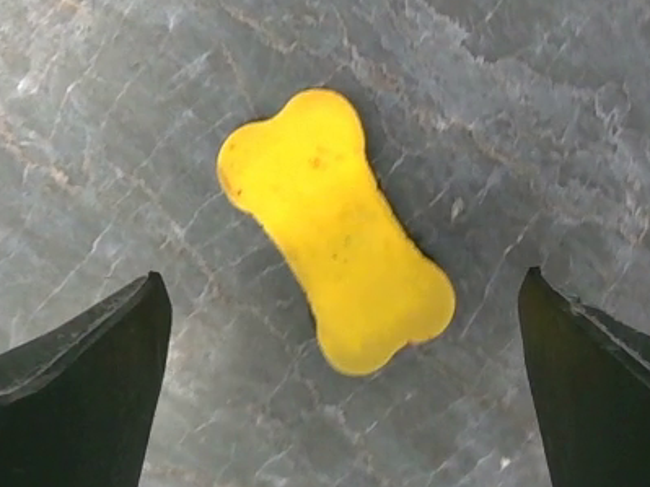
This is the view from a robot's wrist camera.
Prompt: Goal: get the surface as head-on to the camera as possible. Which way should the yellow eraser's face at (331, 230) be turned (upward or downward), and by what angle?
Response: Turn it upward by 11°.

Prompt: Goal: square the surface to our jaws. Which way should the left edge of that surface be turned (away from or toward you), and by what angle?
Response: Turn it away from me by 4°.

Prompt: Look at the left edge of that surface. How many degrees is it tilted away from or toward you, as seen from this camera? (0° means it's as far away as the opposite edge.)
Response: Toward me by 2°.

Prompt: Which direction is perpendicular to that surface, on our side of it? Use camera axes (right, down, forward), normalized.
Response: [0.02, 0.21, -0.98]

